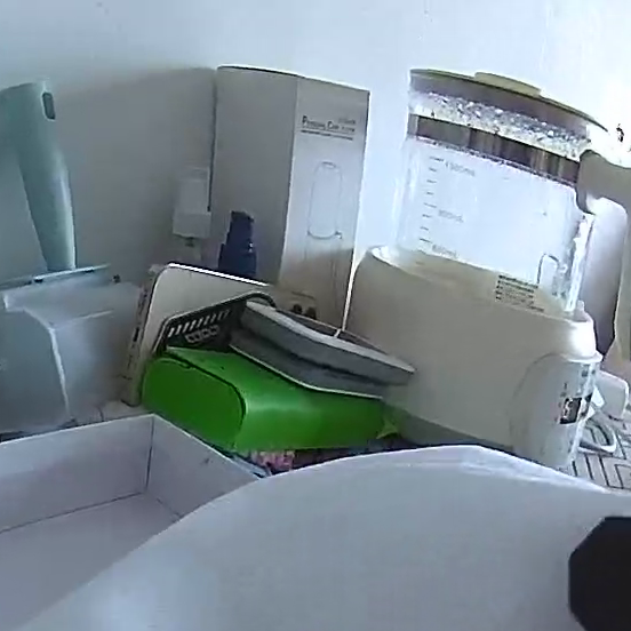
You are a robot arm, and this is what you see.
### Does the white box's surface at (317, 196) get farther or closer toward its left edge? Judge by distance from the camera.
Closer.

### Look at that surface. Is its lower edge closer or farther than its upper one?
Farther.

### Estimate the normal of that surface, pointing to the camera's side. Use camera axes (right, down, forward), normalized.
[0.69, 0.23, -0.69]

